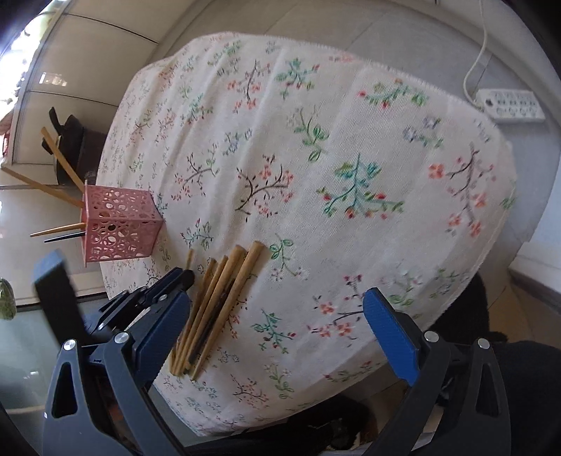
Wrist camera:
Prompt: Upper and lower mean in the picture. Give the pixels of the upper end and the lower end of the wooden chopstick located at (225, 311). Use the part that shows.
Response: (260, 242) and (192, 379)

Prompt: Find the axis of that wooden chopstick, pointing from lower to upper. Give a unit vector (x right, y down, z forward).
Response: (0.46, -0.85, -0.26)

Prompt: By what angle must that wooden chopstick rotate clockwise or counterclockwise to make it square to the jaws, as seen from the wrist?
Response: turn it counterclockwise by 27 deg

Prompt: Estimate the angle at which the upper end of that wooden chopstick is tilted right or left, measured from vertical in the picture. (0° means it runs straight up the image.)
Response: right by 27 deg

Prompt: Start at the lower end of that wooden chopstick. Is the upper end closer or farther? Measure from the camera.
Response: closer

